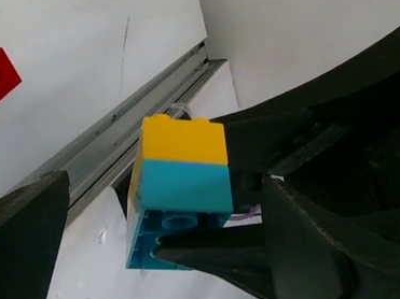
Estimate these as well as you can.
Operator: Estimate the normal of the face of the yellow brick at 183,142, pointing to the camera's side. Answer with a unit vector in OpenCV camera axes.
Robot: [0.28, -0.50, -0.82]
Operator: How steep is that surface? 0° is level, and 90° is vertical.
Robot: 51 degrees
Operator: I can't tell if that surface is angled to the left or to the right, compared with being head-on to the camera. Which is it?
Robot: to the right
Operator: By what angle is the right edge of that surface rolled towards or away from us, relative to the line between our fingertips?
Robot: away from us by 14 degrees
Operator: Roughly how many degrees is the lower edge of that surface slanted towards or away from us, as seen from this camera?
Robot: towards us by 32 degrees
